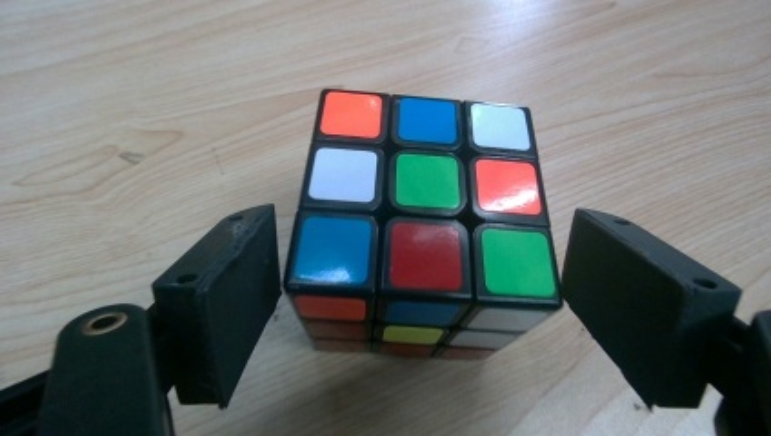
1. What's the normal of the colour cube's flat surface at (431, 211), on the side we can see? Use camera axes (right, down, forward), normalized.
[0.05, -0.51, -0.86]
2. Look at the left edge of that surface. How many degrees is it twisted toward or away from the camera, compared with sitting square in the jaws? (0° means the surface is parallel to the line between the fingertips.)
Toward the camera by 3°.
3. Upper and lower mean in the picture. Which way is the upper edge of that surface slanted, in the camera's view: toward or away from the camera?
Away from the camera.
